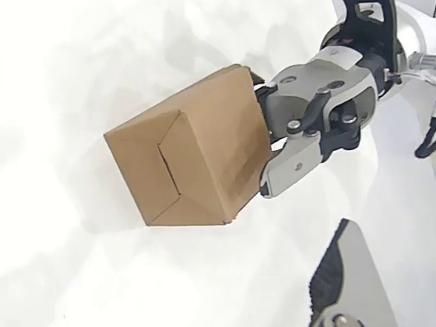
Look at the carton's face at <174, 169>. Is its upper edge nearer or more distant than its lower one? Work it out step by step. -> Normal (right, down, forward): [-0.47, 0.42, -0.78]
Result: Nearer.
